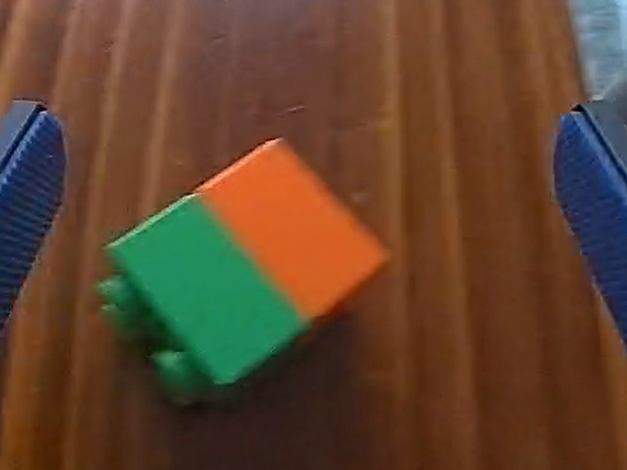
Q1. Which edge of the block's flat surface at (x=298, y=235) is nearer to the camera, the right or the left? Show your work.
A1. Normal (right, down, forward): x=0.19, y=-0.36, z=-0.91
Result: Left

